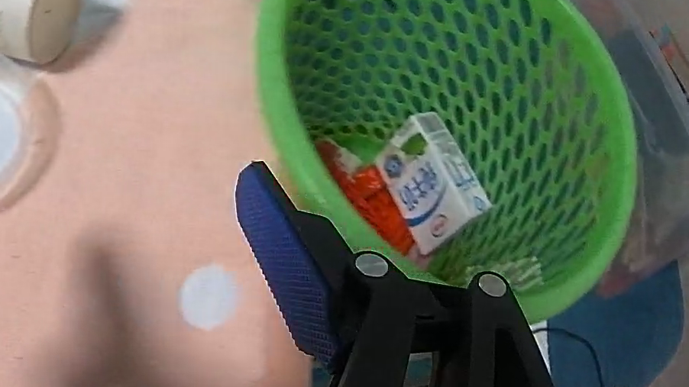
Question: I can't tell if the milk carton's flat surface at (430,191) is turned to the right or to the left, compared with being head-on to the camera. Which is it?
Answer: Left

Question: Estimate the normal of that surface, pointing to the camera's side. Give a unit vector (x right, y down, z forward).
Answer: (-0.70, 0.13, -0.71)

